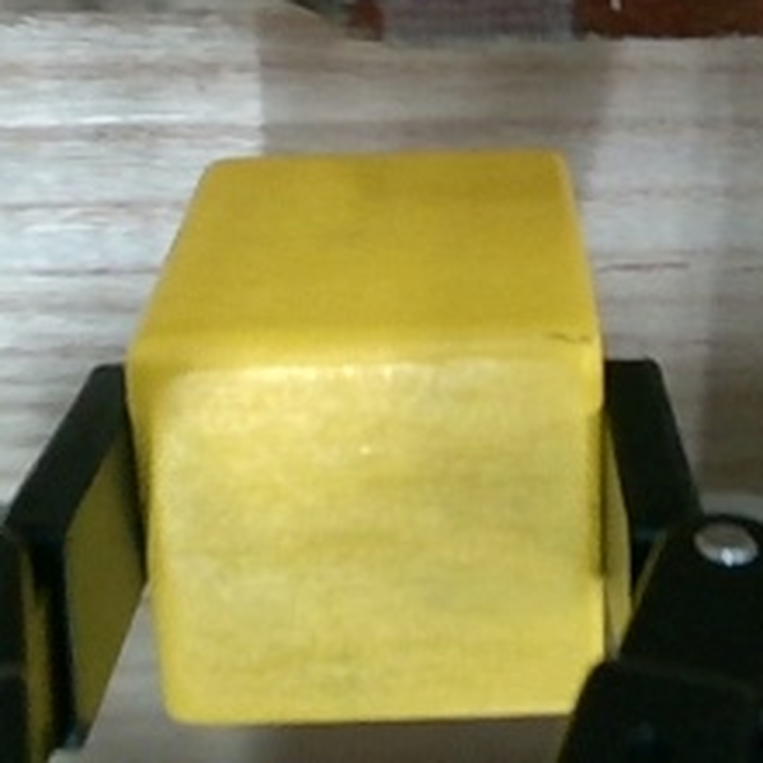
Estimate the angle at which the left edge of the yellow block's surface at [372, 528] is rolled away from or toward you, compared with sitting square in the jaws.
1° toward me

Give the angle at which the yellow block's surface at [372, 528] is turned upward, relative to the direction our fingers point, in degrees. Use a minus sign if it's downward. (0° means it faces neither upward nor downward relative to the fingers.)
-4

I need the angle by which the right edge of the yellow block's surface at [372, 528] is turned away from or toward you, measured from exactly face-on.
2° toward me

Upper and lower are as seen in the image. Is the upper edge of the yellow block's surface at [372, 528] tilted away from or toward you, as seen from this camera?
Toward me

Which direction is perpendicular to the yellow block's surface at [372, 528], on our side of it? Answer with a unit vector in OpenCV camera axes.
[-0.03, 0.49, -0.87]

